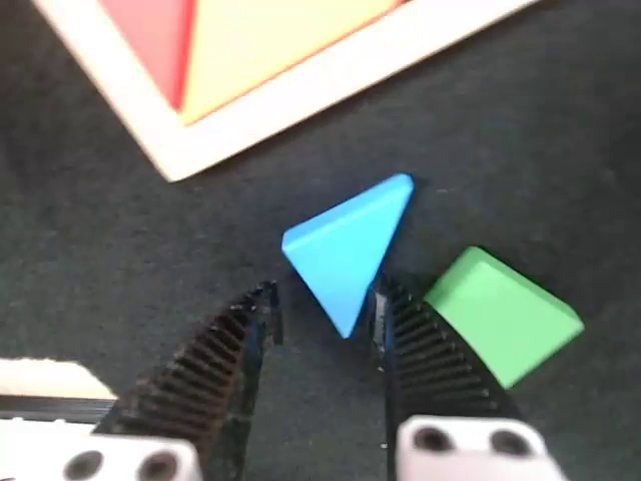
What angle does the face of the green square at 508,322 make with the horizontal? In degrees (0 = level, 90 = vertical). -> 1 degree
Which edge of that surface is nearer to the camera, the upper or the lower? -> upper
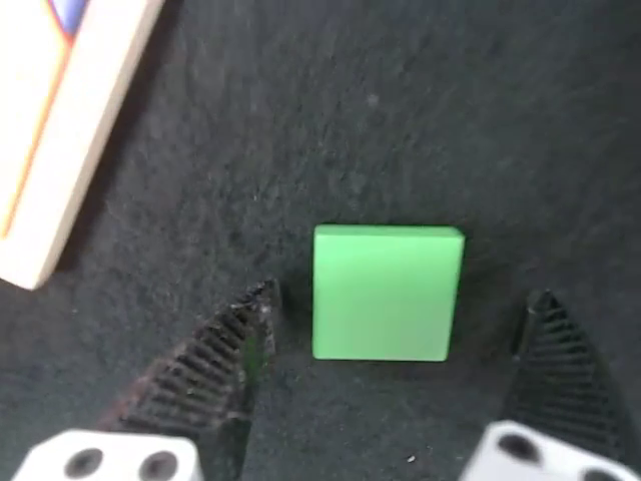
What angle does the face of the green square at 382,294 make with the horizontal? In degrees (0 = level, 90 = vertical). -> 2 degrees
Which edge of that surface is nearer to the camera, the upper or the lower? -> upper
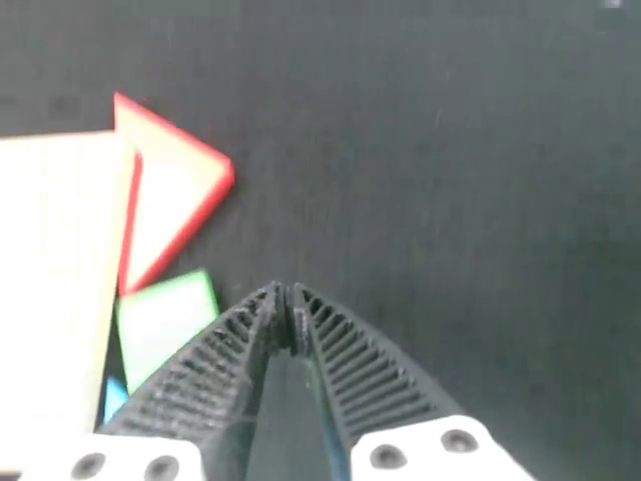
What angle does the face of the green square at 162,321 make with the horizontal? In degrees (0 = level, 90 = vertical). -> 2 degrees
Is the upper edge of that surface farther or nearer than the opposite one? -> farther
